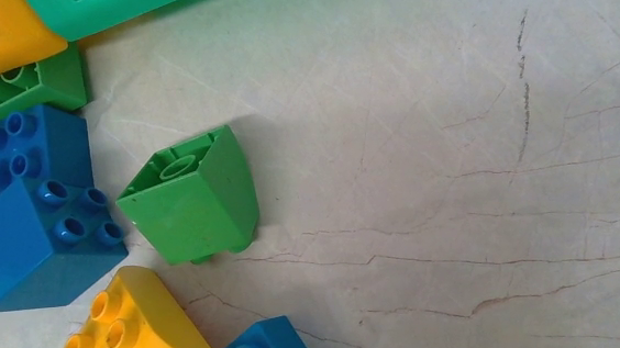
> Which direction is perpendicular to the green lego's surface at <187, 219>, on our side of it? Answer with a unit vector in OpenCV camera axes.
[-0.12, 0.51, -0.85]
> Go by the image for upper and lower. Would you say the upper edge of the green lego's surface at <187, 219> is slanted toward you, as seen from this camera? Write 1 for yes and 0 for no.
1
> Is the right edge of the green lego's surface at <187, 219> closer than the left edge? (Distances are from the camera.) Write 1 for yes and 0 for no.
1
